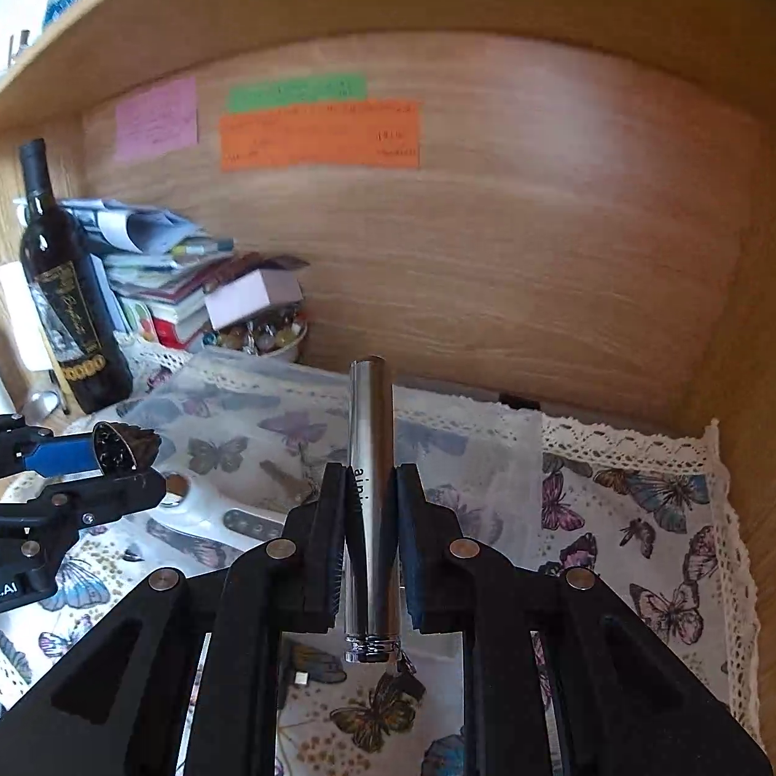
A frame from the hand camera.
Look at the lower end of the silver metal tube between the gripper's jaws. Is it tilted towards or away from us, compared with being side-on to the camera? towards
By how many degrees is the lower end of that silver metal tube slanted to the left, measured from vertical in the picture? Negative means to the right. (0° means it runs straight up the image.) -1
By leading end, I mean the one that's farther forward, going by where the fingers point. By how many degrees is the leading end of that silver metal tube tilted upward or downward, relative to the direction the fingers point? 41 degrees up
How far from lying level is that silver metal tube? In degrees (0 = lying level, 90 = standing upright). 18 degrees
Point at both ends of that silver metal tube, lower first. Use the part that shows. [373, 662] and [370, 357]
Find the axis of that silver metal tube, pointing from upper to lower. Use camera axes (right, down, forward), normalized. x=0.04, y=0.83, z=-0.56
